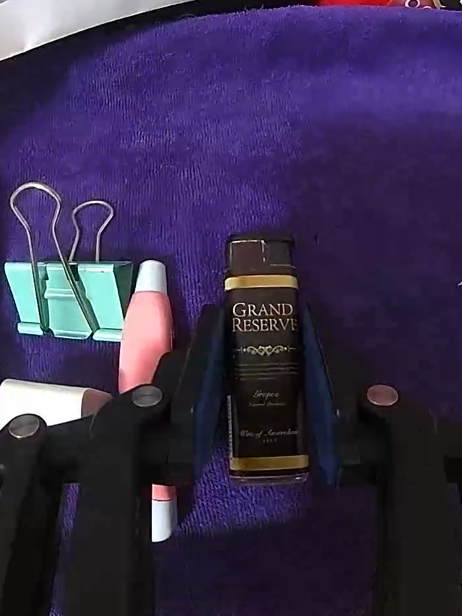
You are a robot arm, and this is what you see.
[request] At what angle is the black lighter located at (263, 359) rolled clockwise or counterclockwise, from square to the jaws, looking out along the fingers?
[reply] 2° CCW.
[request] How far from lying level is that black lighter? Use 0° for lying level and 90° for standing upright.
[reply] 0°.
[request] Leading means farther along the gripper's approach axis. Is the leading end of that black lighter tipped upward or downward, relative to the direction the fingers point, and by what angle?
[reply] 46° up.
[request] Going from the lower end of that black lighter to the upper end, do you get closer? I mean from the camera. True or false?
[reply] False.
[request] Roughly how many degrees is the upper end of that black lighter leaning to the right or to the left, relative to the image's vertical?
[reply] 2° left.
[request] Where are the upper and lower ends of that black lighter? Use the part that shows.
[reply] (259, 234) and (267, 484)
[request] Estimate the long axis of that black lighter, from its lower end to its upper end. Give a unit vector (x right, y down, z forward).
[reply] (0.00, -0.96, 0.27)
